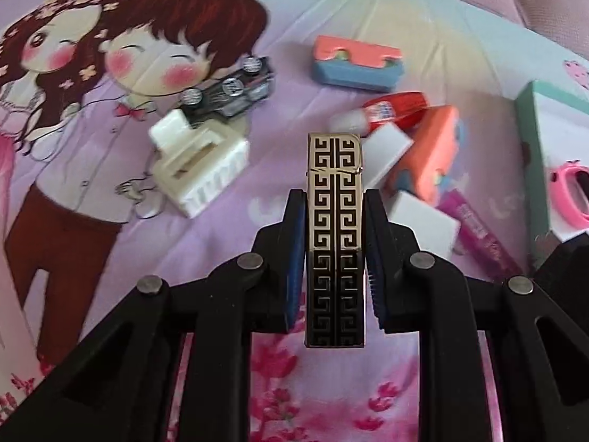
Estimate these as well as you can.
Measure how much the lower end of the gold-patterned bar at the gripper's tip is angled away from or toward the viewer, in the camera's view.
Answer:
6° toward the viewer
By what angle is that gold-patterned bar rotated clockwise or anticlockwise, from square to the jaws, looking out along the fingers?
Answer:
1° anticlockwise
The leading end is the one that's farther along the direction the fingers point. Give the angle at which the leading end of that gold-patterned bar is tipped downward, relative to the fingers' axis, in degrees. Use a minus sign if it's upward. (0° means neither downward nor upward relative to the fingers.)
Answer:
-48
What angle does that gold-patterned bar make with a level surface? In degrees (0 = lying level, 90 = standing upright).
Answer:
8°
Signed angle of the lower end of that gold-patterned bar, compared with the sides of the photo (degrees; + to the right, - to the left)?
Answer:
1
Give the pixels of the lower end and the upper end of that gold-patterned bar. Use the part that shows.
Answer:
(336, 347) and (334, 133)
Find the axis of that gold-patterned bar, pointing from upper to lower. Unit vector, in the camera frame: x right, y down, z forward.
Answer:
[-0.03, 0.99, -0.15]
